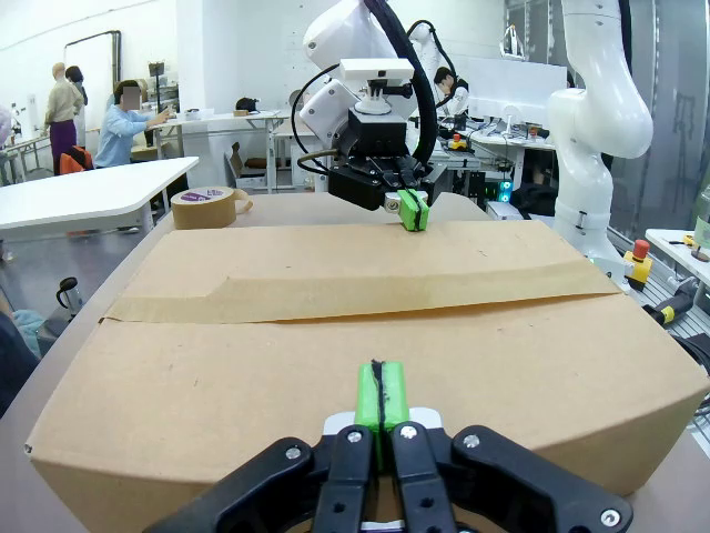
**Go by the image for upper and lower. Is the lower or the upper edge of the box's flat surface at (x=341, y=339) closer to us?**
the lower edge

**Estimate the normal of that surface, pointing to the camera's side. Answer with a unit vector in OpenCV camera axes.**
(0.01, -0.88, -0.47)

